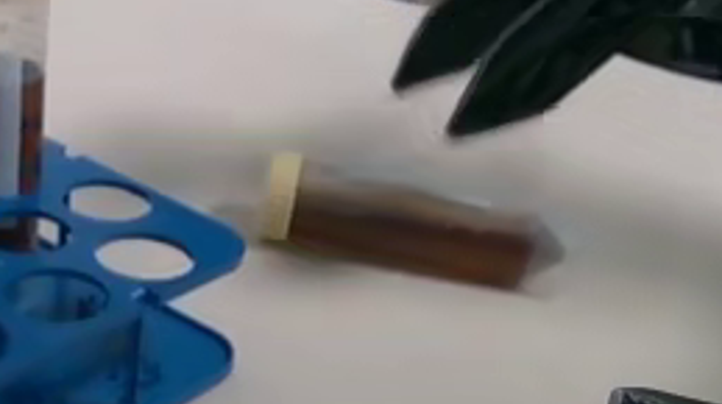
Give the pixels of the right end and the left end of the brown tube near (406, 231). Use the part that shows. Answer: (556, 262) and (263, 201)
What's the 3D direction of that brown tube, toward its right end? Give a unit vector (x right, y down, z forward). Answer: x=0.98, y=0.21, z=0.02
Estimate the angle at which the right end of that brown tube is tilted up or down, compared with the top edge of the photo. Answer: 12° down
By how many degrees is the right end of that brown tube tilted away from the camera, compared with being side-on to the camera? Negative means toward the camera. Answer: 4
